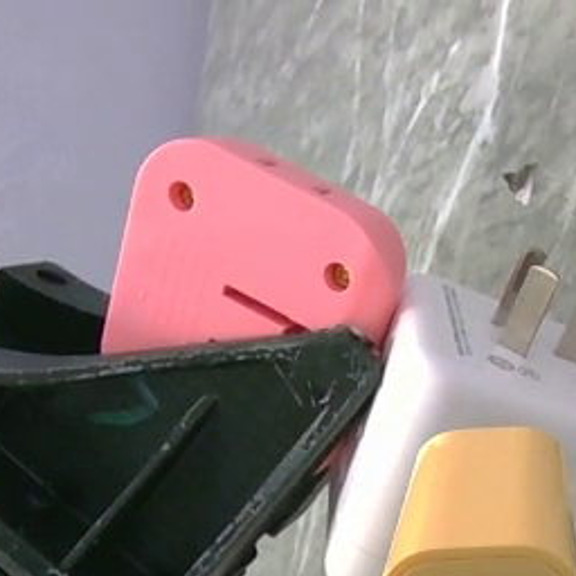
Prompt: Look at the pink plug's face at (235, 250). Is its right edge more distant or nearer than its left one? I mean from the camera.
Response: nearer

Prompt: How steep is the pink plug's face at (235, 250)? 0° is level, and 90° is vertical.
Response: 53 deg

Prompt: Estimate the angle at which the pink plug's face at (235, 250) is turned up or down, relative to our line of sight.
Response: 10 deg down

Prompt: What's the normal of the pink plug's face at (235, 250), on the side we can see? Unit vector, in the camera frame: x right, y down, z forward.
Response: (-0.40, 0.19, -0.90)

